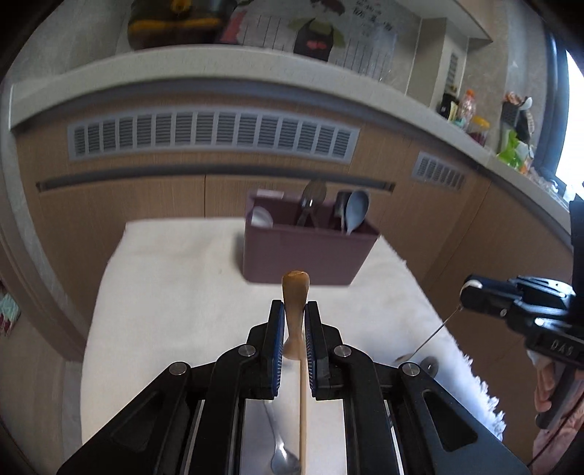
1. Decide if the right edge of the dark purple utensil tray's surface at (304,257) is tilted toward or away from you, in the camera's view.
away
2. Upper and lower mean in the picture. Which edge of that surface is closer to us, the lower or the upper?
upper
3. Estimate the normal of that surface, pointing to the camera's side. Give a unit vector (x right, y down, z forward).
x=0.13, y=0.63, z=-0.77
